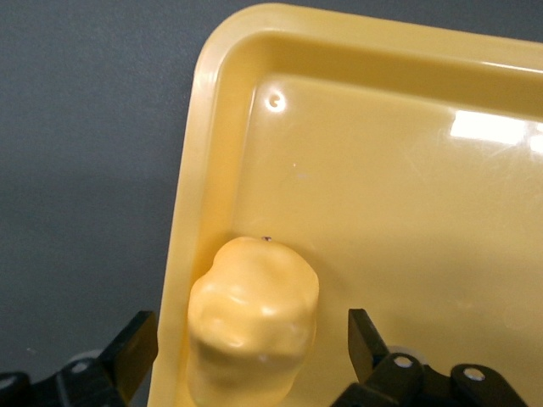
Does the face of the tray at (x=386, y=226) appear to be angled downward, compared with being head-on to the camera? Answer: yes
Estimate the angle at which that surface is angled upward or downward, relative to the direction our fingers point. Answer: 2° downward
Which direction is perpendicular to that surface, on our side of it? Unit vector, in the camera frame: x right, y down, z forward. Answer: [-0.10, 0.12, -0.99]
